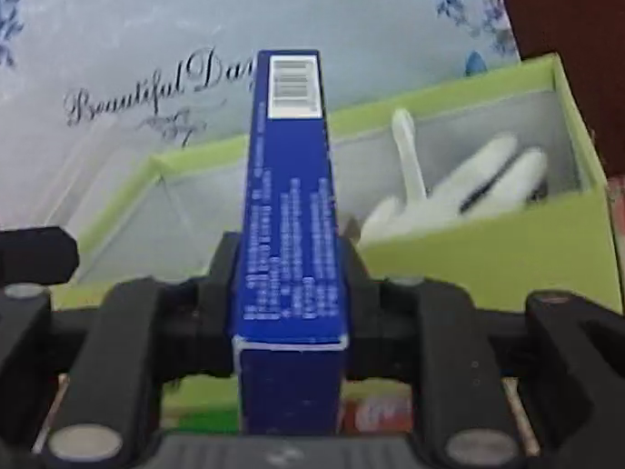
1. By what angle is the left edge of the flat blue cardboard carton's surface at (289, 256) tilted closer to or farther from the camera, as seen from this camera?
3 deg farther from the camera
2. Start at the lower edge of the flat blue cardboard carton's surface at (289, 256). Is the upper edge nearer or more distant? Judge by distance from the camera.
More distant
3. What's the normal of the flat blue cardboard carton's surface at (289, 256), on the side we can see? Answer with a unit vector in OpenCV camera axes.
(-0.01, -0.79, -0.61)
